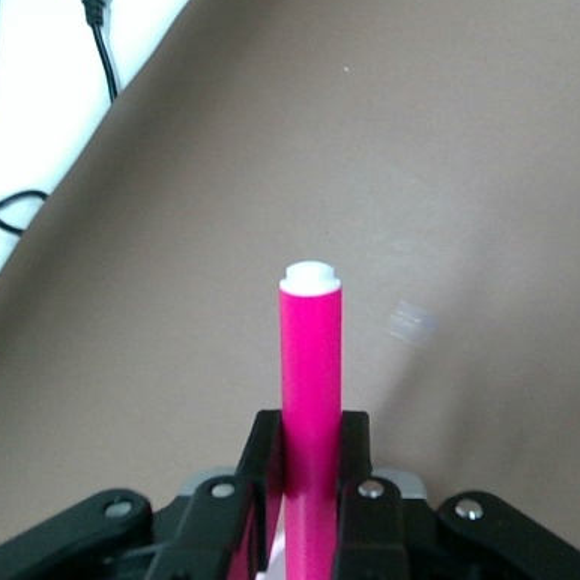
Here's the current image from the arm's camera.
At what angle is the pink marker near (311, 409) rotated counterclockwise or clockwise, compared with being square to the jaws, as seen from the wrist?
2° clockwise
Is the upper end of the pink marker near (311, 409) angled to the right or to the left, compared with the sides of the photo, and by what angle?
0°
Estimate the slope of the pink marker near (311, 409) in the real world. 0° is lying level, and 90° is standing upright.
20°
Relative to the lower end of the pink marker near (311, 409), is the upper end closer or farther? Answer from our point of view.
closer
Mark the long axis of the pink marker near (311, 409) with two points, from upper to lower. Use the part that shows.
(312, 262) and (310, 579)
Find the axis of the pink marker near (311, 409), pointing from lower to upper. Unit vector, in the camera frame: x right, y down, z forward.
[0.00, -0.95, -0.31]
